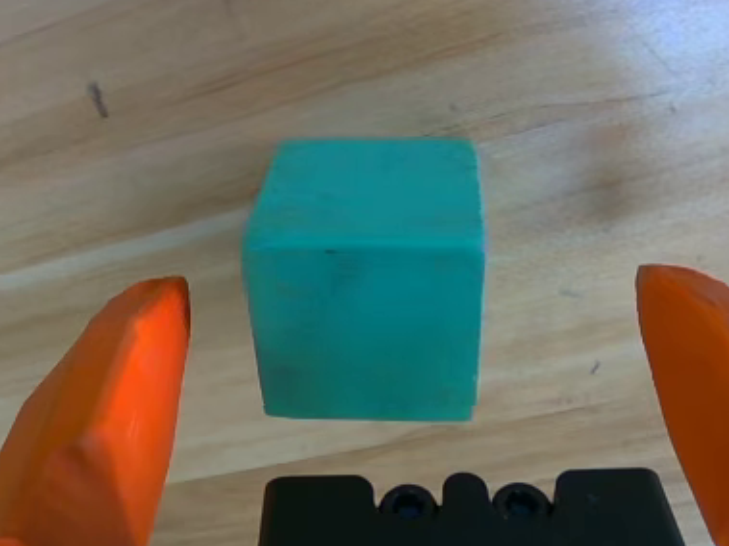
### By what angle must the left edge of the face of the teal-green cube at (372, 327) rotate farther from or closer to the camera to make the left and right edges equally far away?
turn it 5 degrees closer to the camera

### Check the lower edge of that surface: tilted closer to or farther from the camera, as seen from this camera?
farther

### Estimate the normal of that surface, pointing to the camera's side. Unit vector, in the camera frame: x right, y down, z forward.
x=-0.08, y=0.54, z=-0.84

